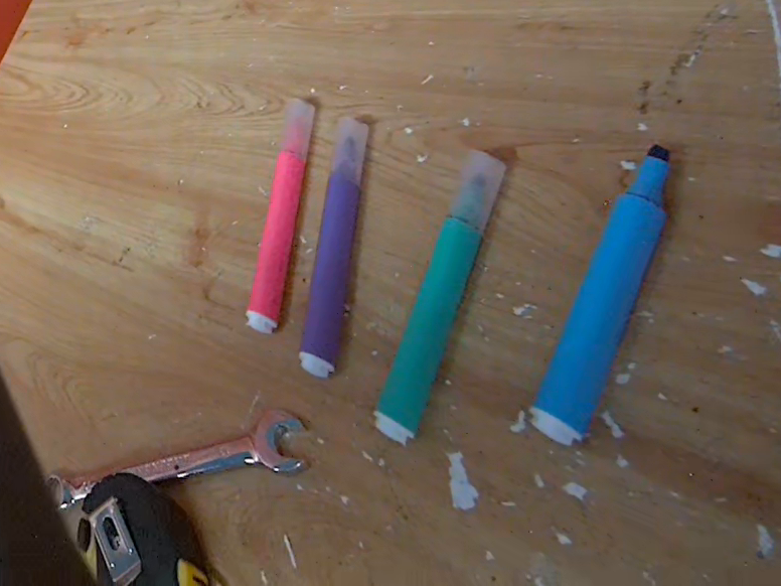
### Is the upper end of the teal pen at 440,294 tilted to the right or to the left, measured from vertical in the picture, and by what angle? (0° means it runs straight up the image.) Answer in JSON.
{"direction": "right", "degrees": 19}

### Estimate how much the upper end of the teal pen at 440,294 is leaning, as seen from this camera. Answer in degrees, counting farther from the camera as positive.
13

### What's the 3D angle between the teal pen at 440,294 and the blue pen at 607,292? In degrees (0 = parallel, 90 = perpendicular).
4 degrees.

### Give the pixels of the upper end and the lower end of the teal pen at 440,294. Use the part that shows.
489,154 and 390,438

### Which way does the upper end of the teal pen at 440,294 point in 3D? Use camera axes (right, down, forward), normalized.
x=0.40, y=-0.90, z=0.20

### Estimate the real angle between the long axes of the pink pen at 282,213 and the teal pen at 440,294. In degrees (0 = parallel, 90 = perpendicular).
13 degrees.

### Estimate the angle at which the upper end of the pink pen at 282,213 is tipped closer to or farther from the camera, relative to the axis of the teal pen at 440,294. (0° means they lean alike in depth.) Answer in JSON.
{"direction": "farther", "degrees": 8}

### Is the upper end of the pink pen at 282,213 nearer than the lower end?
No.

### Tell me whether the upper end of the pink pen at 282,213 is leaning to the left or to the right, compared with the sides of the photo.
Right.

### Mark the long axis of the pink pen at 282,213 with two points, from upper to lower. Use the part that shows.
304,100 and 260,331

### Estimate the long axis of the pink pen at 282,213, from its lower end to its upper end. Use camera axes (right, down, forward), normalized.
x=0.20, y=-0.93, z=0.31

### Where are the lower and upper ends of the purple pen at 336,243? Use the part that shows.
317,376 and 354,118

